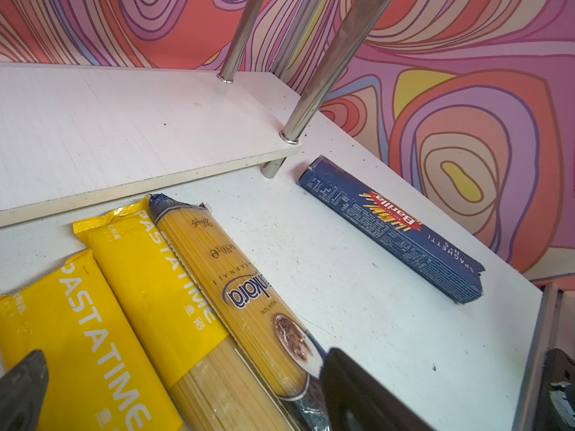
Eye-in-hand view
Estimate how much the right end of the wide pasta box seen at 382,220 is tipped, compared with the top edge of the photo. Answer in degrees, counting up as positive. -36
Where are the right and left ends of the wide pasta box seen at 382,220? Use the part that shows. 482,293 and 308,165
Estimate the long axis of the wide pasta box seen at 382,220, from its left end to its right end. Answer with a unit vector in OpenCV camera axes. (0.78, 0.63, 0.02)
